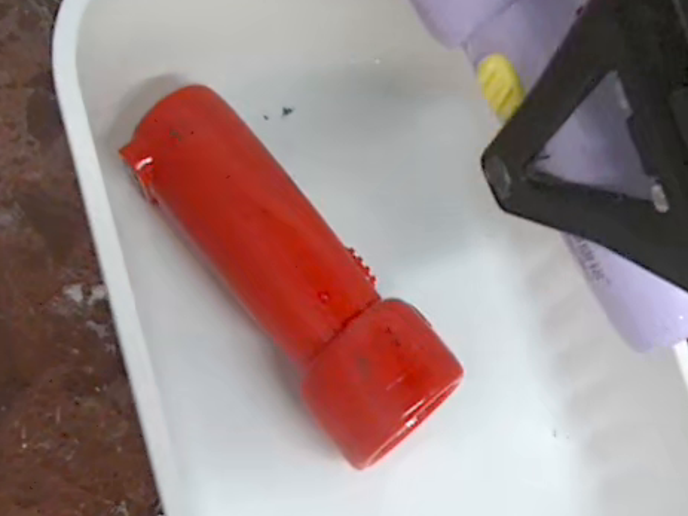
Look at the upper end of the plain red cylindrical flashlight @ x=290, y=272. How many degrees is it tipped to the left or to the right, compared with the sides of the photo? left by 39°
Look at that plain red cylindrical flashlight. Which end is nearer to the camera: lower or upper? lower
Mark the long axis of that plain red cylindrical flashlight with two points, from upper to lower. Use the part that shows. x=156, y=104 and x=415, y=428
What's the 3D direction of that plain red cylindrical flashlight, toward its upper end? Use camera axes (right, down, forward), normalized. (-0.63, -0.74, 0.24)
